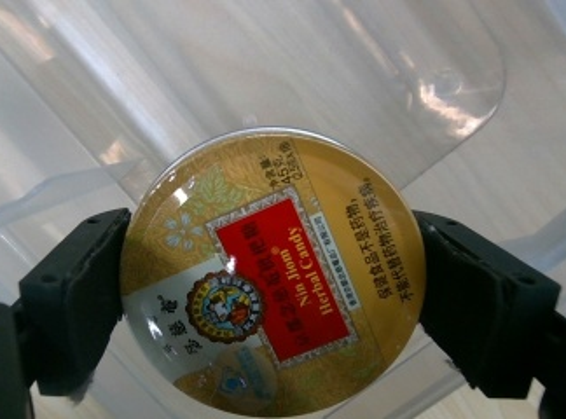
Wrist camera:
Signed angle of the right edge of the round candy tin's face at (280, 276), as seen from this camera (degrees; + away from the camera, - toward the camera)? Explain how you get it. Normal (right, down, forward): x=0.11, y=0.21, z=-0.97
Result: 6
